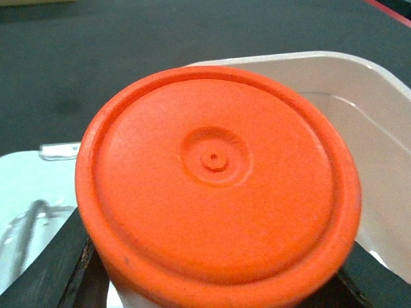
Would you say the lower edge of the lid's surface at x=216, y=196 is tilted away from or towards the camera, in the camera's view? Towards the camera
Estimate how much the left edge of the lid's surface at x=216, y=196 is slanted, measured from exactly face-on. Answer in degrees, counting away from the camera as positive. -8
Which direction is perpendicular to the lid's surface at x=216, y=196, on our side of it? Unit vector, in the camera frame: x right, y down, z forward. [0.11, -0.30, -0.95]
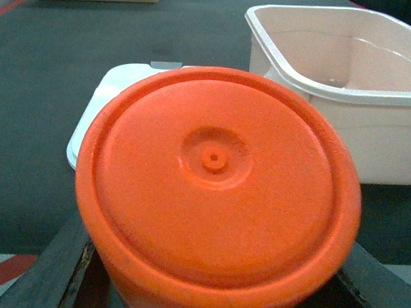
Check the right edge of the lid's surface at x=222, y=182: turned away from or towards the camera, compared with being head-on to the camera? Away from the camera
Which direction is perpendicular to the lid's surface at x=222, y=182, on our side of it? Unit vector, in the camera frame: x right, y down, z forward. [0.13, -0.17, -0.98]
